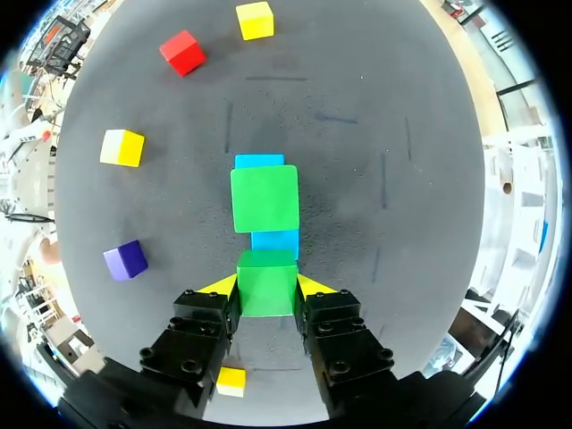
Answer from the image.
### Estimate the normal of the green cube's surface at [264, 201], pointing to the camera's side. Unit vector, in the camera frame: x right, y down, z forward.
(0.07, 0.17, -0.98)

